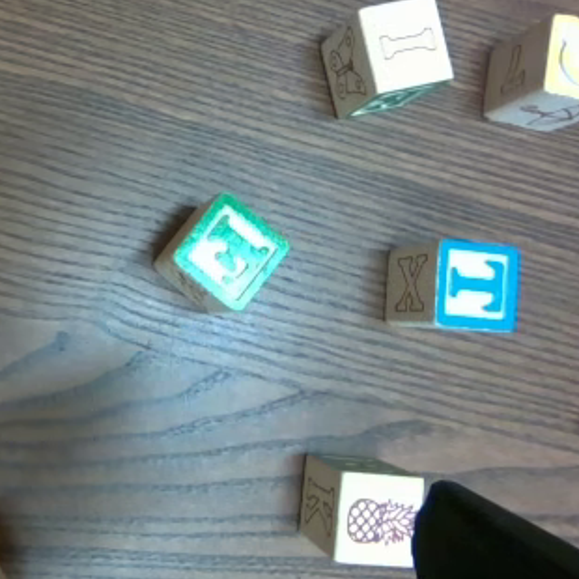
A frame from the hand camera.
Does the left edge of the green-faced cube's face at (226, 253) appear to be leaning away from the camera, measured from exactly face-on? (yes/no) No.
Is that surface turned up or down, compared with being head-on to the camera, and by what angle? Up by 9 degrees.
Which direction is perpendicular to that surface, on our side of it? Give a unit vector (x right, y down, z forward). x=0.37, y=-0.09, z=-0.92
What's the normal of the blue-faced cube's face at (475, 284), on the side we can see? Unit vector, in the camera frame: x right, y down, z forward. x=0.39, y=-0.07, z=-0.92
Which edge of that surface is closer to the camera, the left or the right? Left.
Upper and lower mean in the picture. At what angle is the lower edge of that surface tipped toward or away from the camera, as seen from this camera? Toward by 6 degrees.
